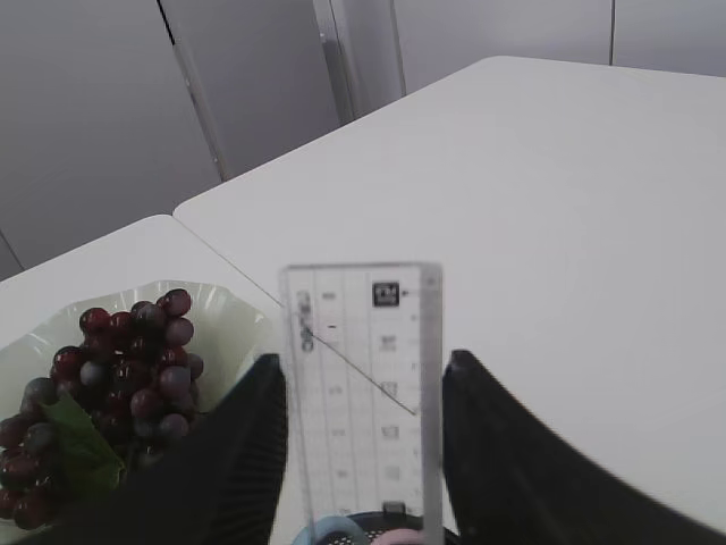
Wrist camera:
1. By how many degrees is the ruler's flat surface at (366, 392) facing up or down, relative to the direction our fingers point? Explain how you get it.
Normal (right, down, forward): (0.00, 0.34, -0.94)
Fingers: (-0.02, -0.45, 0.89)
Result: up by 7°
